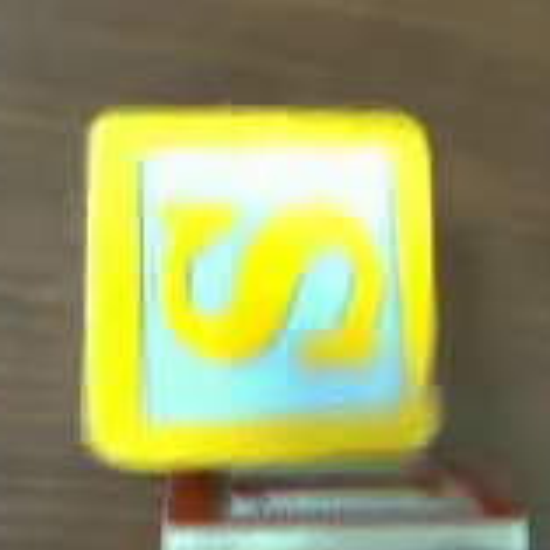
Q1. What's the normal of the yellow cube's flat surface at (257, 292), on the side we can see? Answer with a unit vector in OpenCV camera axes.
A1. (0.10, -0.04, -0.99)

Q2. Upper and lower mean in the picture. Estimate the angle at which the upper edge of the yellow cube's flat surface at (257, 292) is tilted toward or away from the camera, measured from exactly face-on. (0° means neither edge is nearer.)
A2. away by 1°

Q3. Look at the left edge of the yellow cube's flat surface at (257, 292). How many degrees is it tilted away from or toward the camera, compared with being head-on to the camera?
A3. toward by 5°

